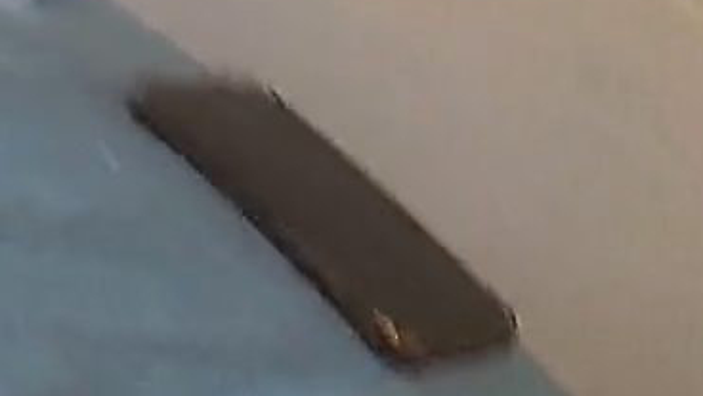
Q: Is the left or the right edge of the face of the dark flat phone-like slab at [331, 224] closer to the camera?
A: Left
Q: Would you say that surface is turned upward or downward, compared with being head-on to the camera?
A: Up
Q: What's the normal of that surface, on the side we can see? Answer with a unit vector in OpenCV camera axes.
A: (0.39, -0.82, -0.41)
